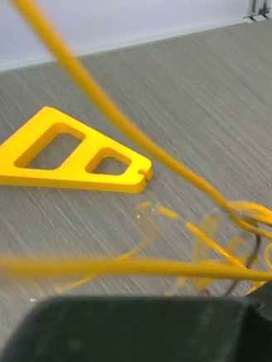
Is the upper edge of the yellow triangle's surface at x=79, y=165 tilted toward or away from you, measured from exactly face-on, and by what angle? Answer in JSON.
{"direction": "away", "degrees": 40}
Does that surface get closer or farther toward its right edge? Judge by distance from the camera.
Closer
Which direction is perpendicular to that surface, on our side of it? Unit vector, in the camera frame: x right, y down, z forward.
x=-0.13, y=-0.60, z=-0.79
